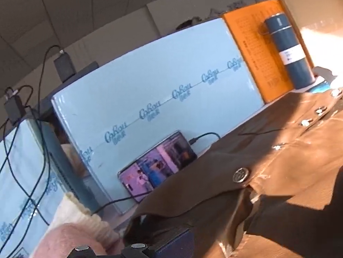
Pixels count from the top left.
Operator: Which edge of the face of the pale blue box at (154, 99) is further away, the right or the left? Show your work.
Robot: Normal (right, down, forward): (0.35, -0.15, -0.93)
Result: The right edge.
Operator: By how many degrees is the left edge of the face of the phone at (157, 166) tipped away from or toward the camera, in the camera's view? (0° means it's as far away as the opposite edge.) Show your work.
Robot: Normal (right, down, forward): (0.18, -0.24, -0.95)
Result: 7 degrees toward the camera.
